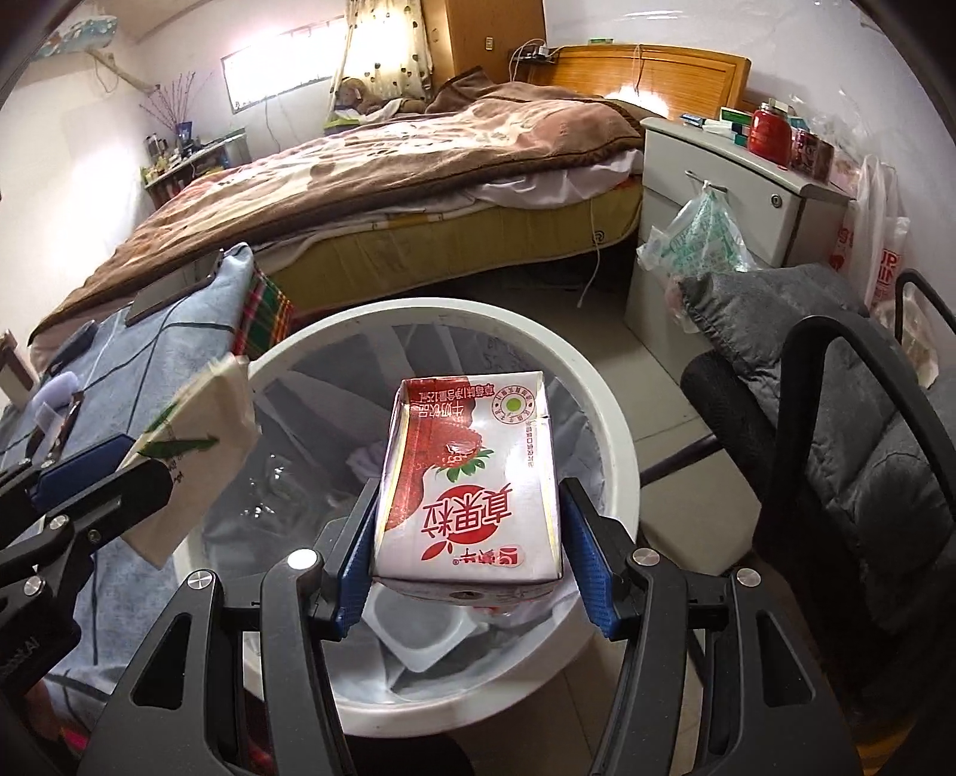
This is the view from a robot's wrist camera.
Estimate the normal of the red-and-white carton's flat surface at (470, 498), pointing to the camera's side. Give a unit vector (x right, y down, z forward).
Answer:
(-0.14, -0.68, -0.72)
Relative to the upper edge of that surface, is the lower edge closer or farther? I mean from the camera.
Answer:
Closer.
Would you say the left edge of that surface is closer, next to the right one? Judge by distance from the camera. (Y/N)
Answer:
N
